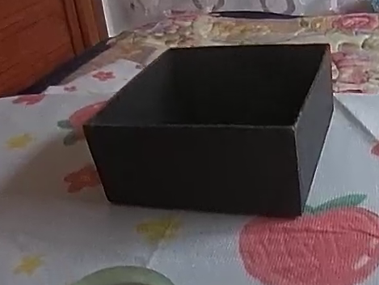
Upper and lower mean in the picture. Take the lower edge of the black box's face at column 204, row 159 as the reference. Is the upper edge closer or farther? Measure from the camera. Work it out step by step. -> Normal (right, down, forward): [-0.36, 0.51, -0.78]
Result: Closer
